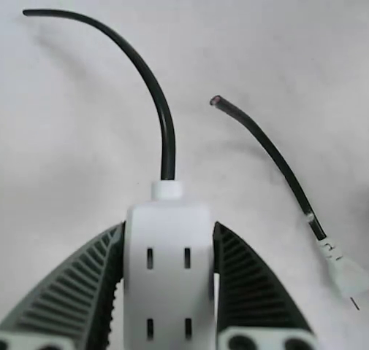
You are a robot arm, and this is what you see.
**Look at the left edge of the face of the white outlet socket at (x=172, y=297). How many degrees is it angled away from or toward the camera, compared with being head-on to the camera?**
4 degrees away.

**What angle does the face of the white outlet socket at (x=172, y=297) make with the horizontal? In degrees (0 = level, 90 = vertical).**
27 degrees.

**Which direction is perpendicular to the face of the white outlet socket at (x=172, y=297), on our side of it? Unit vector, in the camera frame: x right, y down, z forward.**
[-0.03, -0.18, -0.98]

